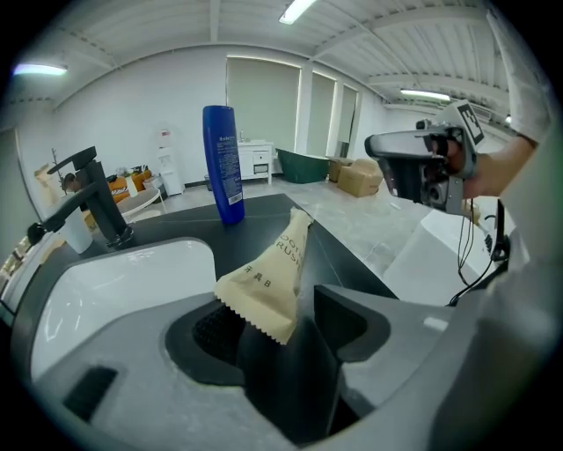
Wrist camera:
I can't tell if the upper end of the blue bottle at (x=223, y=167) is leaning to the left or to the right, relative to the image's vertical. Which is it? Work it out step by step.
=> Ends: upper (x=217, y=105); lower (x=233, y=223)
Result: Left
